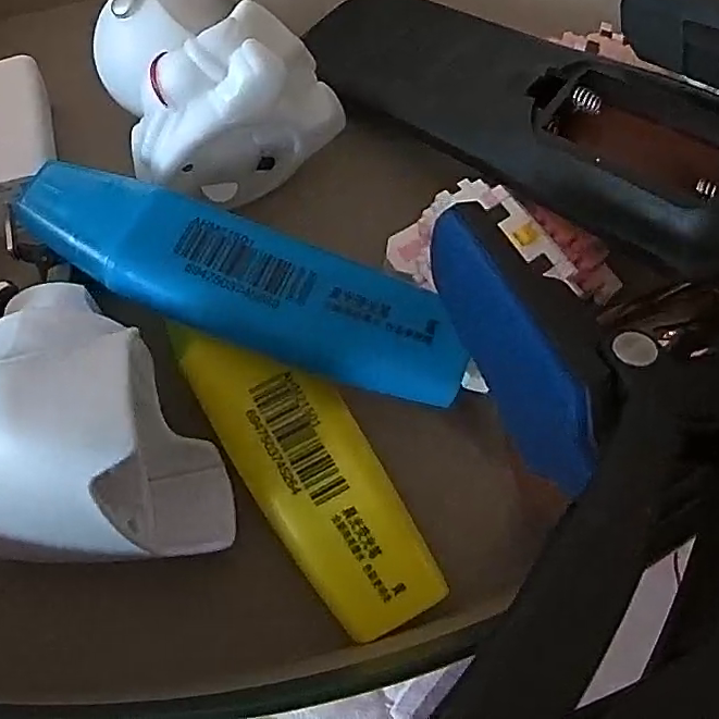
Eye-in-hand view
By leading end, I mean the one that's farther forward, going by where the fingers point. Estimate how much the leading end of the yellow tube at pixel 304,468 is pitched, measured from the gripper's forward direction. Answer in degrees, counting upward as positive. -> 24
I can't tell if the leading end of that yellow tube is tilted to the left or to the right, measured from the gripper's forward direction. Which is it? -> left
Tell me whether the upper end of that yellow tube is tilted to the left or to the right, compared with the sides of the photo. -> left
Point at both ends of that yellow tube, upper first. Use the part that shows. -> 195,311 and 419,615
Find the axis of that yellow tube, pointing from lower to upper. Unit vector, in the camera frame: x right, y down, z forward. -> (-0.61, -0.78, 0.16)
